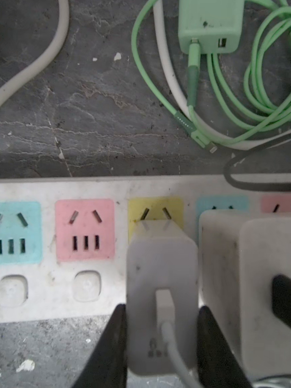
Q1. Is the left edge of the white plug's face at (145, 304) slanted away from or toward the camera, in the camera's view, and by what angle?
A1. Toward by 1°.

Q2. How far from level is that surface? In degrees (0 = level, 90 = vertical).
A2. 4°.

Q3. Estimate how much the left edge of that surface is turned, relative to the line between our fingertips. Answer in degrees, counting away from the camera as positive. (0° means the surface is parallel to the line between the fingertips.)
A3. -4

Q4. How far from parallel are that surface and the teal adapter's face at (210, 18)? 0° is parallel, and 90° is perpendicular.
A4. 16°.

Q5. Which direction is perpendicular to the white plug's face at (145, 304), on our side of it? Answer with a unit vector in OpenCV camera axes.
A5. (0.00, -0.02, -1.00)

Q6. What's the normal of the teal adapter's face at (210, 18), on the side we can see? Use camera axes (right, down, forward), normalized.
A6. (-0.23, 0.13, -0.96)

